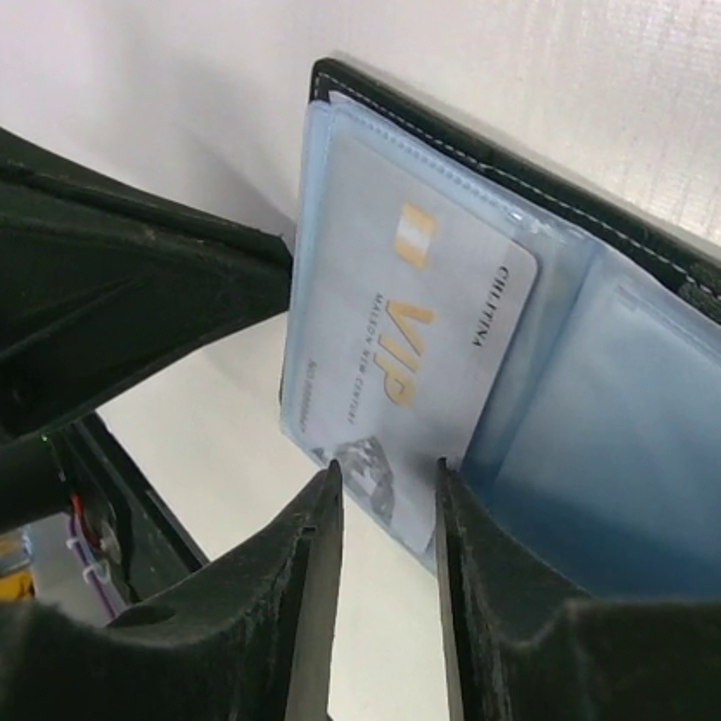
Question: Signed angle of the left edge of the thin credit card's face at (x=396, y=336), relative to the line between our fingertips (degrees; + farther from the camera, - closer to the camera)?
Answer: 47

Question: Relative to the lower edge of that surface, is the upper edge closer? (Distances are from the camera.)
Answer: Yep.

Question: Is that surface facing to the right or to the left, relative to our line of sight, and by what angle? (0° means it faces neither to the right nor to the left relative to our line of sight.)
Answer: Left by 50 degrees.

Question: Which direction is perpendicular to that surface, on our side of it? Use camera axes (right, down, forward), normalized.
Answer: (-0.77, 0.27, -0.57)

